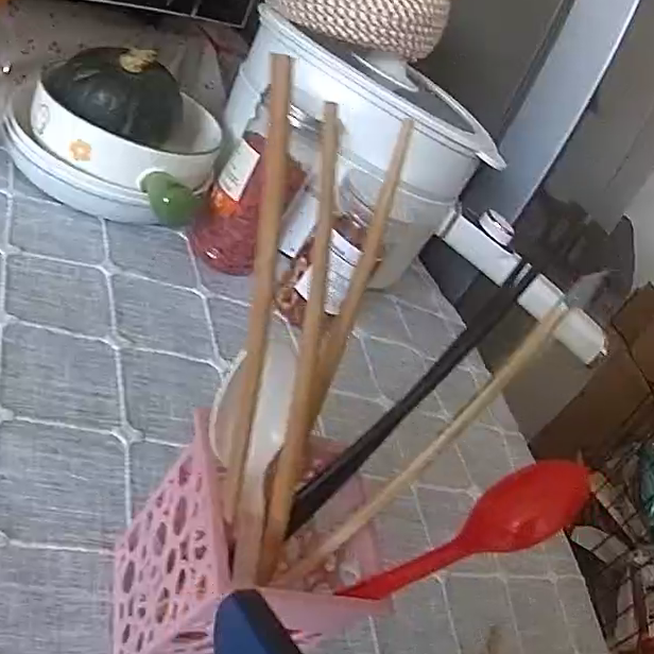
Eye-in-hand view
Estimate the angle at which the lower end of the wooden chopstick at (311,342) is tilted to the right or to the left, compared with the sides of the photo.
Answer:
8 degrees left
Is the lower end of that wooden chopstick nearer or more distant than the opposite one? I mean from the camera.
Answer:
More distant
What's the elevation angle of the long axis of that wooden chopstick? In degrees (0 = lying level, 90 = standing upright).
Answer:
64 degrees
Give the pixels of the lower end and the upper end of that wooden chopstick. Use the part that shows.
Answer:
(262,580) and (331,101)
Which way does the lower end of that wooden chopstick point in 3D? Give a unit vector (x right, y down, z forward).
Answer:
x=-0.15, y=0.92, z=0.36
